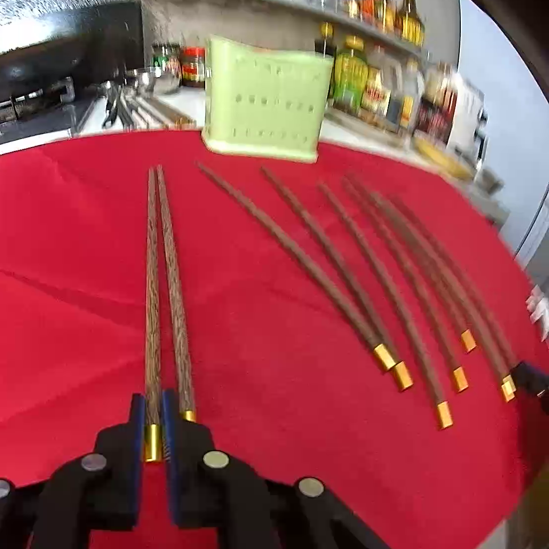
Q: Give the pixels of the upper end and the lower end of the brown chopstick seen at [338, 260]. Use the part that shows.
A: [261, 166] and [397, 364]
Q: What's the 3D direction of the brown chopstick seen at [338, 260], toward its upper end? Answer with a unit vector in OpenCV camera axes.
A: (-0.37, -0.70, 0.61)
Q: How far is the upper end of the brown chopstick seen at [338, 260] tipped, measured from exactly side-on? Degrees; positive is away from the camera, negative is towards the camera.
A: 40
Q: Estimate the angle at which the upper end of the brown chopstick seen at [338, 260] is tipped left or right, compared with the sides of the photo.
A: 35 deg left
